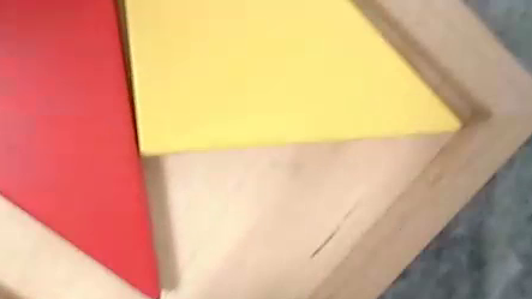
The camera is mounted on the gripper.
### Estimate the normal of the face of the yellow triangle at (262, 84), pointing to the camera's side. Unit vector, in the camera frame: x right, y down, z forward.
x=0.17, y=0.11, z=-0.98

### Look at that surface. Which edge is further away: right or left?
right

